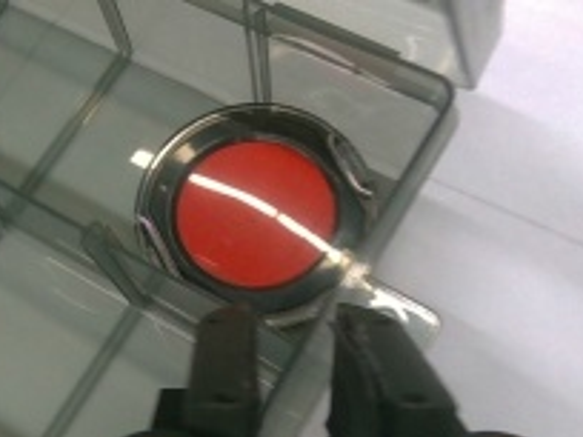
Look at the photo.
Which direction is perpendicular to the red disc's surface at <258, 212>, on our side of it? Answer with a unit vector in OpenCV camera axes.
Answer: [0.02, -0.41, -0.91]
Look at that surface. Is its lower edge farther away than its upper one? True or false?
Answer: false
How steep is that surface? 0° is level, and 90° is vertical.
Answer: 3°
